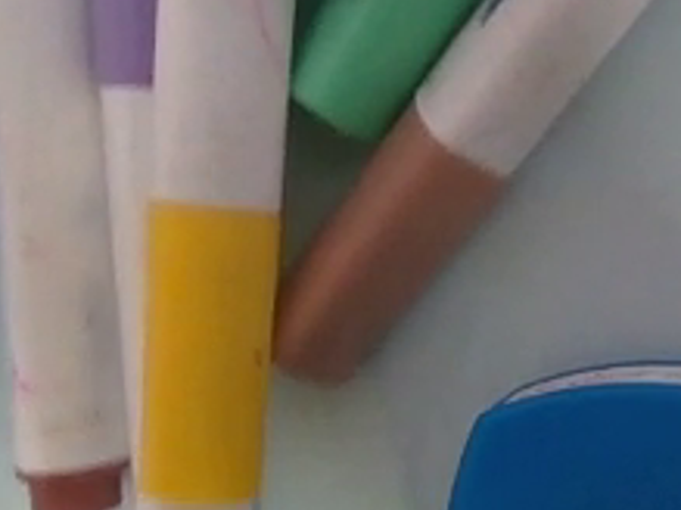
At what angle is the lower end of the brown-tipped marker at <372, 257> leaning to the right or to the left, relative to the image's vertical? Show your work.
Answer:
Ends: lower <287, 372>; upper <458, 141>
Result: 37° left
